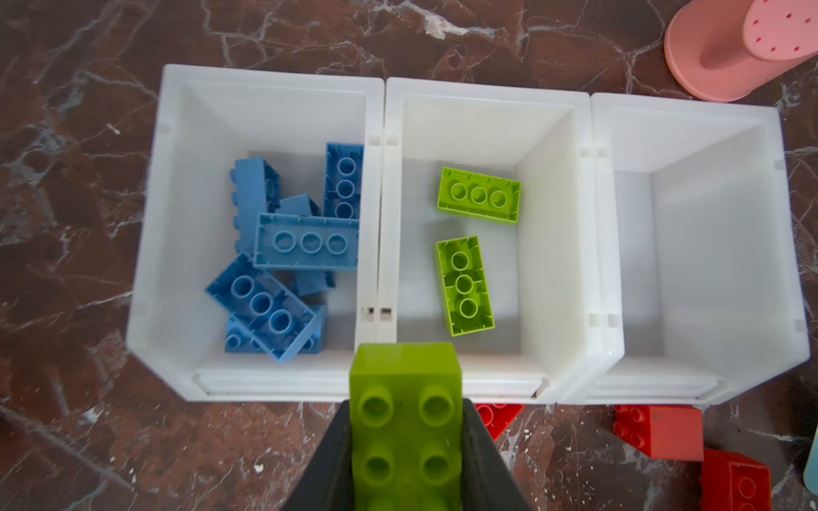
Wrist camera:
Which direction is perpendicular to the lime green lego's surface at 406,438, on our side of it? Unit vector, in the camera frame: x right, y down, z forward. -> (0.02, 0.09, -1.00)
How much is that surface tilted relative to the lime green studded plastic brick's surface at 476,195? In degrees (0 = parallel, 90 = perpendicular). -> 5 degrees
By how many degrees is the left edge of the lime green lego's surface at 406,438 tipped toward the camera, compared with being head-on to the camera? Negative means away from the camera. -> 1
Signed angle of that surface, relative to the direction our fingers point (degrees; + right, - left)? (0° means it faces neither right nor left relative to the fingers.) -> 0
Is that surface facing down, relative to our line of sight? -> yes
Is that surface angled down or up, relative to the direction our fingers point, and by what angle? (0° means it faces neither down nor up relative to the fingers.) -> 22 degrees up
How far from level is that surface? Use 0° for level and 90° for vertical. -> 12 degrees
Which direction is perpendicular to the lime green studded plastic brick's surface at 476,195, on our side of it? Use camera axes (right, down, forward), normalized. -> (0.06, 0.01, -1.00)
